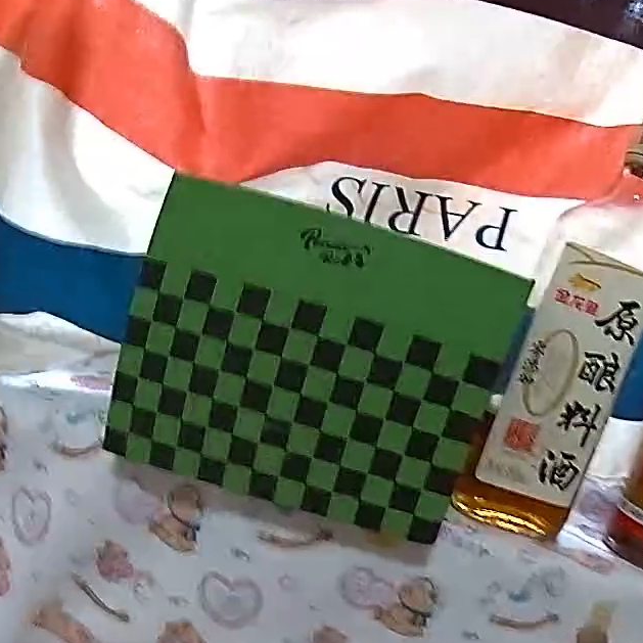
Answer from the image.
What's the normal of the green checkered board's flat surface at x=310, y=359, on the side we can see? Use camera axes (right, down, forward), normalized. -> [-0.15, 0.08, -0.99]
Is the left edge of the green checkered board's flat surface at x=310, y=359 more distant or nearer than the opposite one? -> More distant
